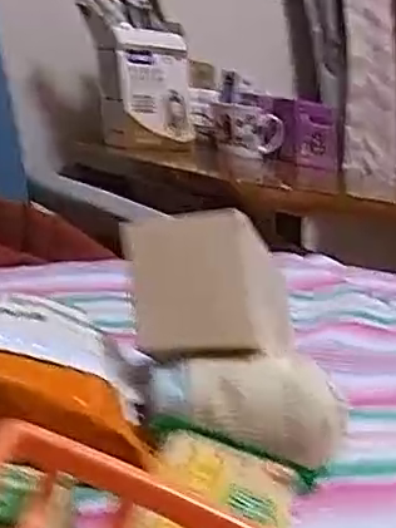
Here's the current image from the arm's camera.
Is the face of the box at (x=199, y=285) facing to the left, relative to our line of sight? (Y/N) Y
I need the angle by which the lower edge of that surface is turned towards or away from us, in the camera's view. 13° towards us.
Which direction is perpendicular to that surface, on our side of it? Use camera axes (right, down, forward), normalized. [-0.20, -0.25, -0.95]
